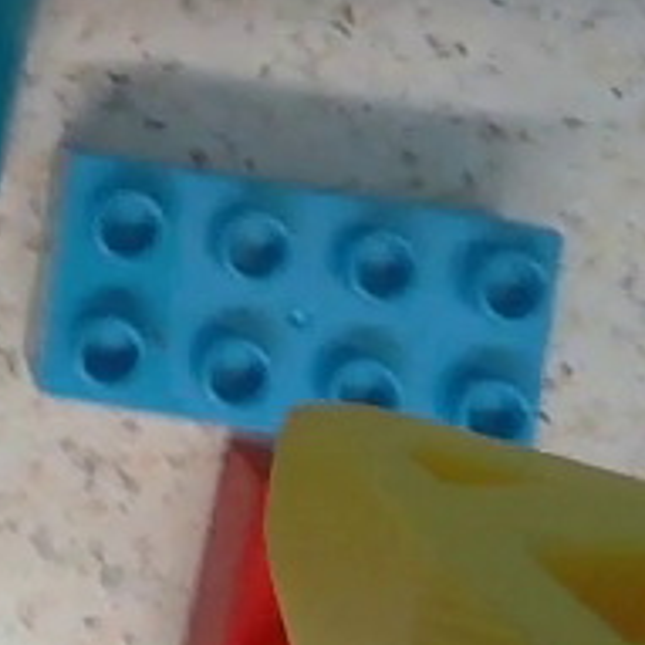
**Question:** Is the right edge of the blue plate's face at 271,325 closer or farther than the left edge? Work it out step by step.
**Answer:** Normal (right, down, forward): [0.27, 0.18, -0.95]
Result: Farther.

